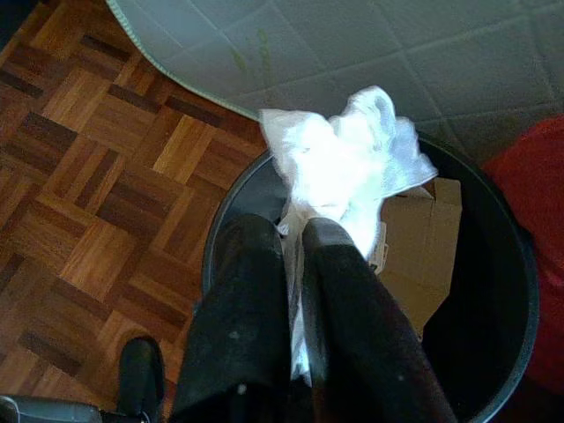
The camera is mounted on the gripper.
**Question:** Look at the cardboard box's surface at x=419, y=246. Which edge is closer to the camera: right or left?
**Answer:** The right edge.

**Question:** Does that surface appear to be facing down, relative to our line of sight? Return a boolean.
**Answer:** True

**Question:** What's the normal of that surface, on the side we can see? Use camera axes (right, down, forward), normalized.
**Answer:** [-0.76, 0.16, -0.63]

